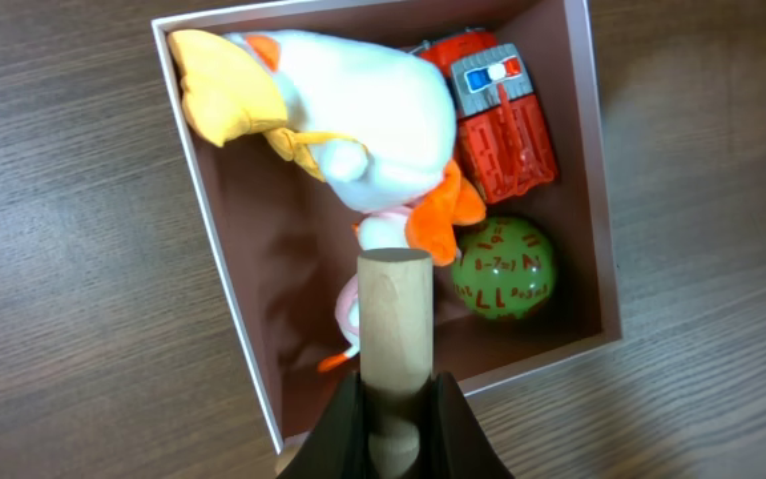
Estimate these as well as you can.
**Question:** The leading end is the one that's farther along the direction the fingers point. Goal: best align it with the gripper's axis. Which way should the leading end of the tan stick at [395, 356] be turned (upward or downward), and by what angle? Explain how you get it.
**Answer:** Ends: upper [393, 249]; lower [397, 478]
Axis, lower to upper (right, down, forward): (-0.02, -1.00, -0.05)
Fingers: (0.04, -0.44, 0.90)
Result: turn it downward by 67 degrees

